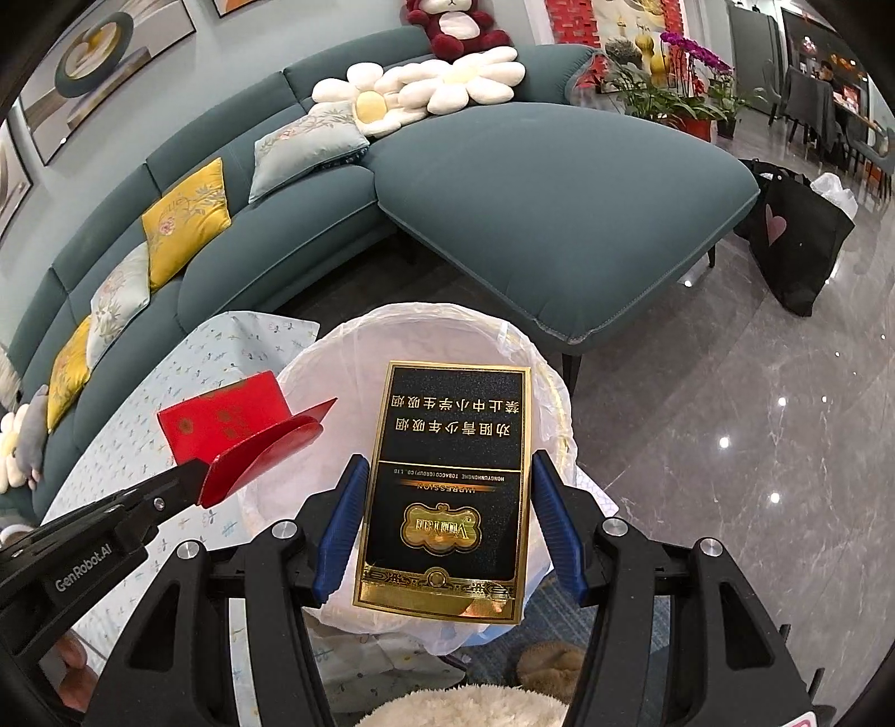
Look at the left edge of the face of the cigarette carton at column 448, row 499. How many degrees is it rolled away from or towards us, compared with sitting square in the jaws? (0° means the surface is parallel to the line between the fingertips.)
away by 5°

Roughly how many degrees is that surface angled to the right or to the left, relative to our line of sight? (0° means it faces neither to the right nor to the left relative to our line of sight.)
left by 5°

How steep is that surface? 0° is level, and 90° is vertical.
12°

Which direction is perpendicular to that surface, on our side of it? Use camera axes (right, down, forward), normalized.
(-0.09, -0.49, -0.87)

